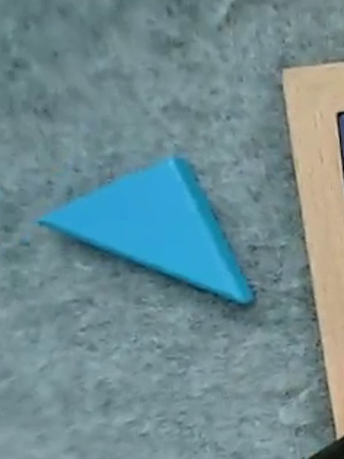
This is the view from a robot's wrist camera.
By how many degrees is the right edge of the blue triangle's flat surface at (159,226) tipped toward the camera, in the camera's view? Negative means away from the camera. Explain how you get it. Normal (right, down, forward): x=-0.35, y=0.09, z=-0.93
Result: 21
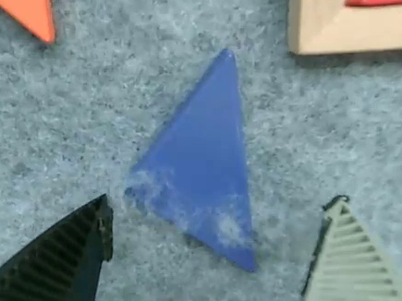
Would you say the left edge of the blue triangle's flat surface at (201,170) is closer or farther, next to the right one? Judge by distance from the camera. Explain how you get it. Normal (right, down, forward): x=0.14, y=0.36, z=-0.92
Result: closer
